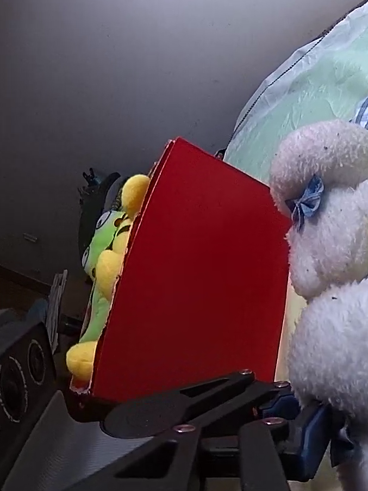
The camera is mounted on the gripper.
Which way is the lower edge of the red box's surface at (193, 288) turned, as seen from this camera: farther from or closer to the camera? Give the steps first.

Normal (right, down, forward): x=0.34, y=-0.29, z=-0.89
Result: Closer.

